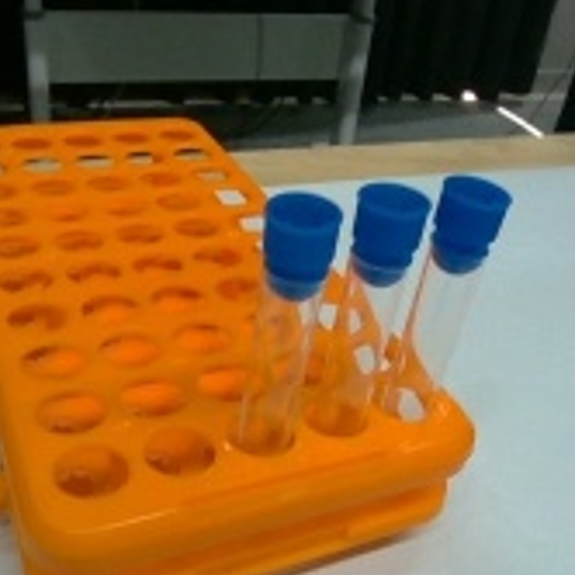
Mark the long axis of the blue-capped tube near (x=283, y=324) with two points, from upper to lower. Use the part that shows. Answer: (x=307, y=193) and (x=261, y=454)
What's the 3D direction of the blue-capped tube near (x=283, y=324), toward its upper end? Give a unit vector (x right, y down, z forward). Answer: (0.14, -0.79, -0.60)
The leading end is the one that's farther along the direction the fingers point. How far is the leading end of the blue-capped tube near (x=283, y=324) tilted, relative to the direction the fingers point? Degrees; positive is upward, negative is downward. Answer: -66
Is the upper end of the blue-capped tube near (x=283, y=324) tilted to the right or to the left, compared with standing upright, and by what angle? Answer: 2° to the right
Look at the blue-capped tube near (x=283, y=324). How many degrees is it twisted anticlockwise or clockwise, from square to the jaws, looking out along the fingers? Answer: 8° clockwise
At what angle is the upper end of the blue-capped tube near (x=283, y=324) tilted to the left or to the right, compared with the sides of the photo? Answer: 10° to the right
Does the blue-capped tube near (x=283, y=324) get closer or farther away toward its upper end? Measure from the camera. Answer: closer
